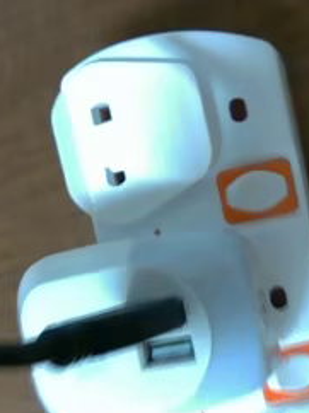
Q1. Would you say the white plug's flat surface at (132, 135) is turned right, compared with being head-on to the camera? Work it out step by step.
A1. Normal (right, down, forward): (-0.42, 0.04, -0.91)
Result: No

